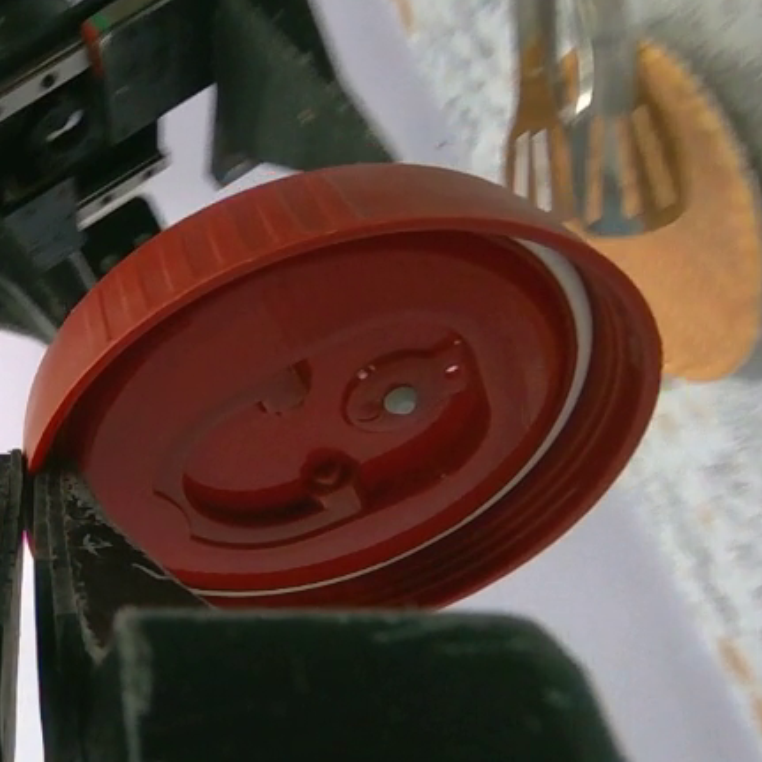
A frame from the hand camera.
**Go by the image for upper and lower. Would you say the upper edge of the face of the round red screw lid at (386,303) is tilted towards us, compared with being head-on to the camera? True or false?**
True

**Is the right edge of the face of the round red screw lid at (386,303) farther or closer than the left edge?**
Farther

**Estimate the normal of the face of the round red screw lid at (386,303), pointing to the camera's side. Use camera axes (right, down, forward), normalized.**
(0.41, 0.62, -0.67)

